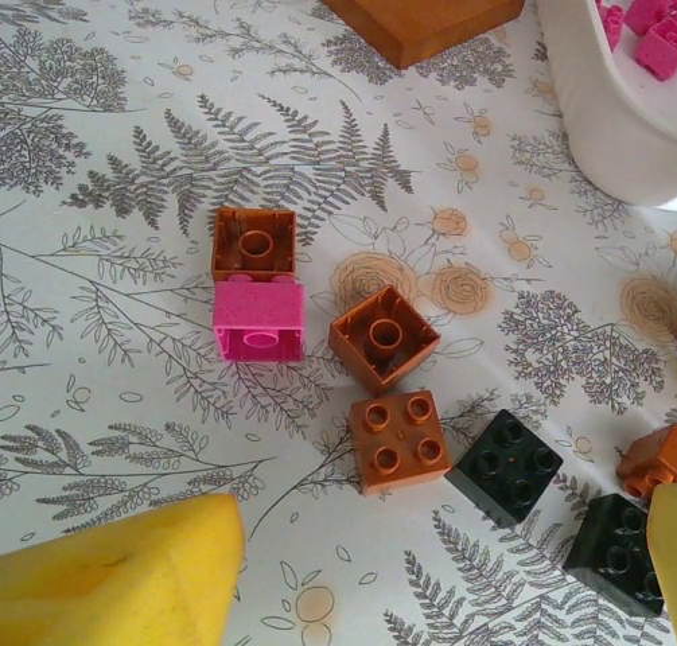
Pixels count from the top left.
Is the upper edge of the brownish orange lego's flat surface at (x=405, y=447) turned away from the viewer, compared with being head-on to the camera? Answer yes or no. yes
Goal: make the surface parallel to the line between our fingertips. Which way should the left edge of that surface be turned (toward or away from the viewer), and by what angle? turn it away from the viewer by 9 degrees
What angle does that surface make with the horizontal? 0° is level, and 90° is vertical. 6 degrees
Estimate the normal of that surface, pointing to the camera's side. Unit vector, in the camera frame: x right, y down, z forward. x=-0.02, y=-0.50, z=-0.87
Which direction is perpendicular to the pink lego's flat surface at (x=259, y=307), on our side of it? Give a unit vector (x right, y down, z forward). x=0.04, y=-0.44, z=-0.90
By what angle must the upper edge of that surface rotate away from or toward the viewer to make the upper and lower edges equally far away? turn it toward the viewer by 28 degrees
